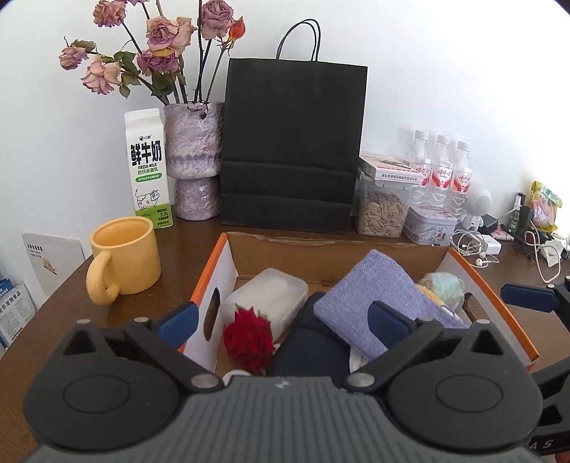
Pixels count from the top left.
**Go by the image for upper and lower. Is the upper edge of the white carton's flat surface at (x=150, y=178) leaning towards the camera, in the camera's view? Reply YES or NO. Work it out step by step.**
Normal (right, down, forward): (0.58, 0.38, -0.73)
Result: YES

